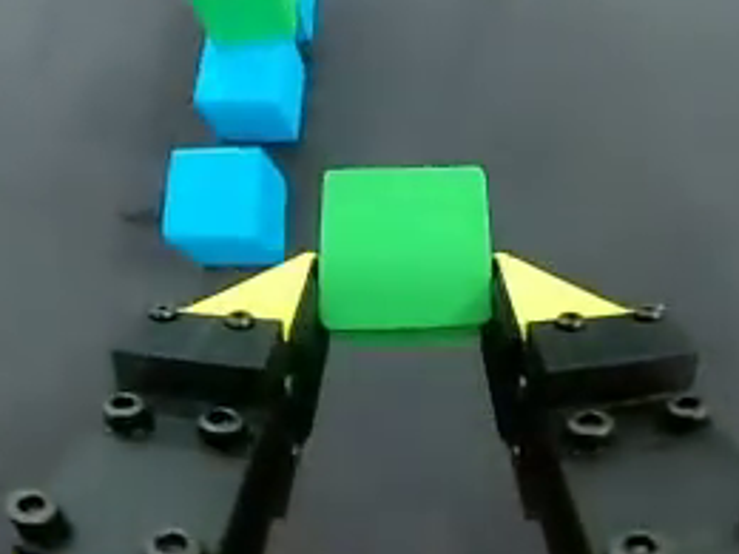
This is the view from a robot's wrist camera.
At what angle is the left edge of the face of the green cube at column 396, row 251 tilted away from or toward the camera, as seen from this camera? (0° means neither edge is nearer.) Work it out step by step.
Normal (right, down, forward): (-0.07, -0.22, -0.97)
Result: Away by 2°.
